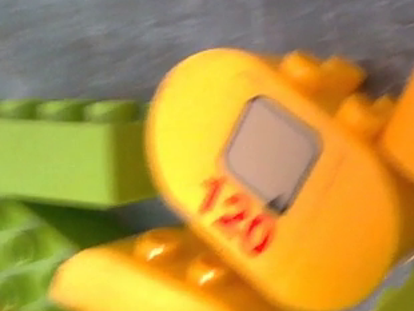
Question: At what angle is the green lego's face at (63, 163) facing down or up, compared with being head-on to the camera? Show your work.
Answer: Normal (right, down, forward): [-0.67, 0.07, -0.73]
Result: down by 8°

